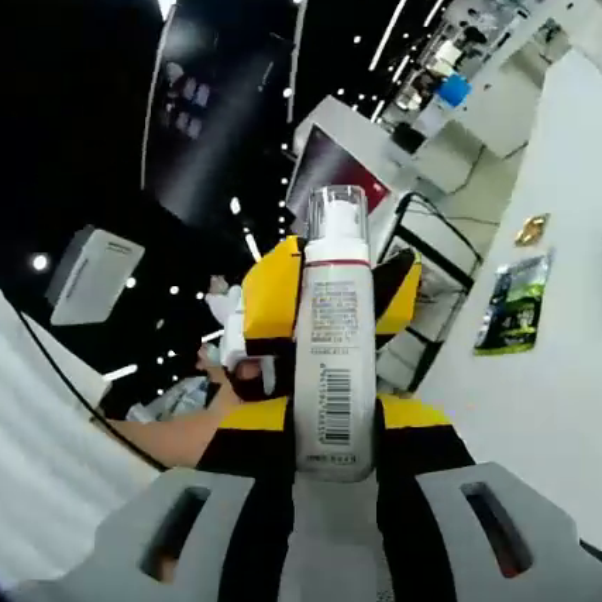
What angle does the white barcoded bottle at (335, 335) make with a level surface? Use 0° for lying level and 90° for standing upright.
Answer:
30°
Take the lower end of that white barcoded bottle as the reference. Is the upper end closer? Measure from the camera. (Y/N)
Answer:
N
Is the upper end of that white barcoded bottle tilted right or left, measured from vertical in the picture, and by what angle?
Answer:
0°
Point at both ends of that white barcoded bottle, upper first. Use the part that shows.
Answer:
(335, 186) and (335, 481)
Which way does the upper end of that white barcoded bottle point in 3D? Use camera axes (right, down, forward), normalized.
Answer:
x=0.04, y=-0.94, z=0.33
